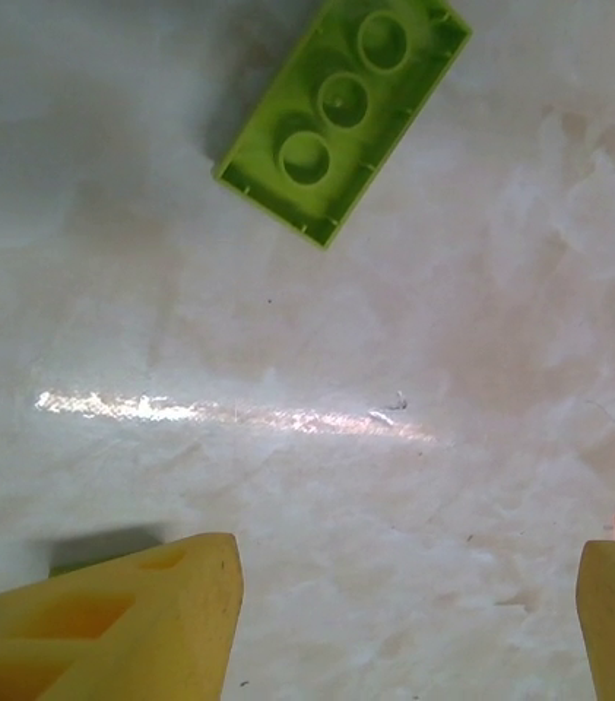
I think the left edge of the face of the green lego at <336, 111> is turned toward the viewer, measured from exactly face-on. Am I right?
Yes.
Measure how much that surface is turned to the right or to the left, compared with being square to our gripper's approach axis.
Right by 19°.
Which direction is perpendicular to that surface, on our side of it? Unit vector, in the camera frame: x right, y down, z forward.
[0.17, 0.38, -0.91]
